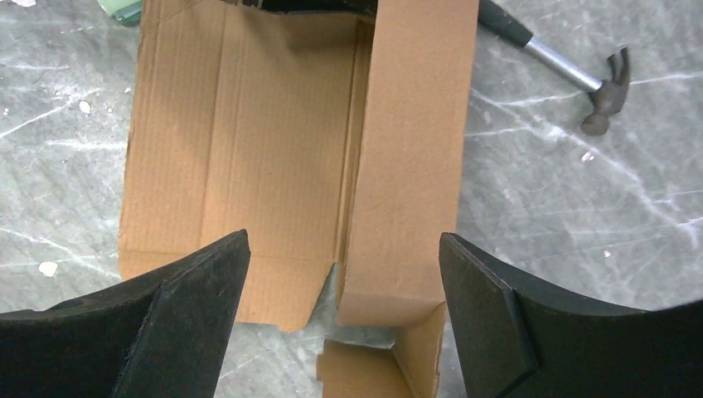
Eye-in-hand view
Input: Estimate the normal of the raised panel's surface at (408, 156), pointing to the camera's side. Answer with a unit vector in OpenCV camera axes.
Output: x=0.10, y=-0.03, z=-0.99
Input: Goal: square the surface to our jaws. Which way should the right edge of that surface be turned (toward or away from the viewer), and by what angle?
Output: turn it toward the viewer by 7°
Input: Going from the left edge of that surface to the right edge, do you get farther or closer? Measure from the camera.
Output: farther
